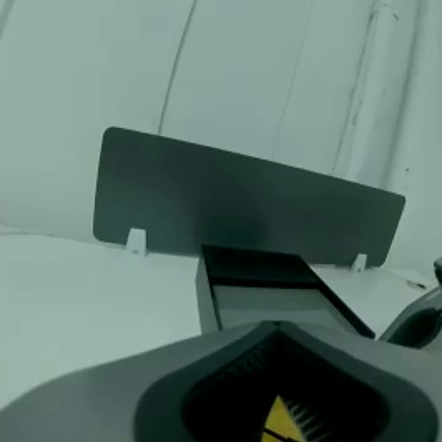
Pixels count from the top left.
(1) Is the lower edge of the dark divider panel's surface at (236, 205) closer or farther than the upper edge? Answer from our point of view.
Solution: farther
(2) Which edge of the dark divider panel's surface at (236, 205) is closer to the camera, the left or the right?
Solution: the left edge
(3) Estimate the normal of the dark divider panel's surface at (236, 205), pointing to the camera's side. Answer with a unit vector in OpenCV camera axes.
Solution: [0.15, 0.34, -0.93]
